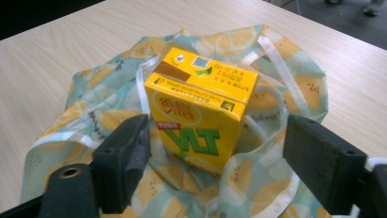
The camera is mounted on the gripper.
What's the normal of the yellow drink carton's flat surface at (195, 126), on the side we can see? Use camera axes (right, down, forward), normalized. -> x=-0.41, y=0.69, z=-0.59
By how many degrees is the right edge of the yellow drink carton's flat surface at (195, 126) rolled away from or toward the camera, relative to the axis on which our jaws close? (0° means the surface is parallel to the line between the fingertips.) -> 23° toward the camera
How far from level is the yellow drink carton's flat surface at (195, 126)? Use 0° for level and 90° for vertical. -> 86°
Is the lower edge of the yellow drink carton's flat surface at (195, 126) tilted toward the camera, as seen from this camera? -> no
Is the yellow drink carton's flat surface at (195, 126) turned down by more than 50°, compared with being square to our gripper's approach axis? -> no
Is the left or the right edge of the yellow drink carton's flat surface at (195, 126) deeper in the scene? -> the left edge
